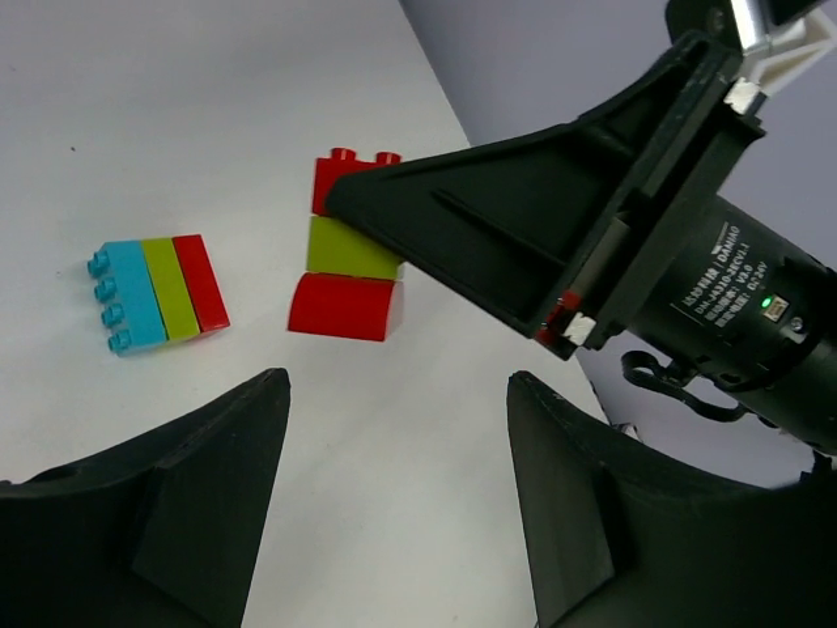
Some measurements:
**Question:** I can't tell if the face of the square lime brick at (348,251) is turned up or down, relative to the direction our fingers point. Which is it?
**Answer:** Up

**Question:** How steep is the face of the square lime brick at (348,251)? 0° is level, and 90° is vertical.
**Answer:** 56 degrees

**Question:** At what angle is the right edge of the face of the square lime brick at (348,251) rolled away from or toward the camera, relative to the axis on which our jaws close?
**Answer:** Toward by 6 degrees

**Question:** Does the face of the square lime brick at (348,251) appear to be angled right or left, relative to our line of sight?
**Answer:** Left

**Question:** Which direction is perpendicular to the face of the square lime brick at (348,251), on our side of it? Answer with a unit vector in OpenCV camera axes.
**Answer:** (-0.11, 0.13, -0.99)

